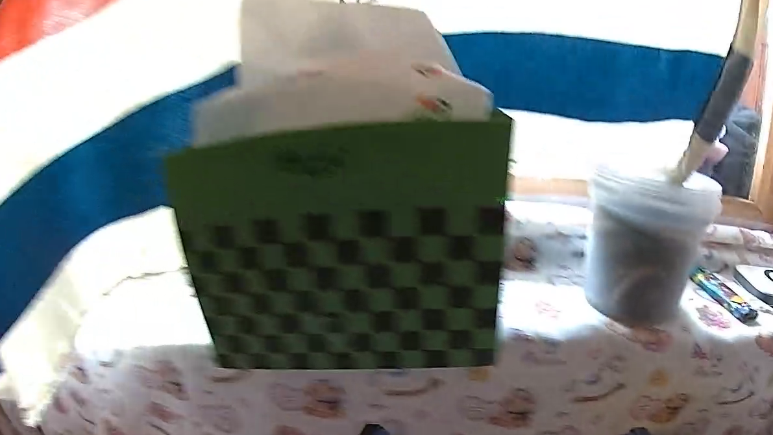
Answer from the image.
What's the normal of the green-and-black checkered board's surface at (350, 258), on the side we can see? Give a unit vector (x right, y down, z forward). x=-0.12, y=0.34, z=-0.93
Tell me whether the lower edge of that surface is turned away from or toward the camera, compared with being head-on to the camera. Away
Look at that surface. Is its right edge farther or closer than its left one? Closer
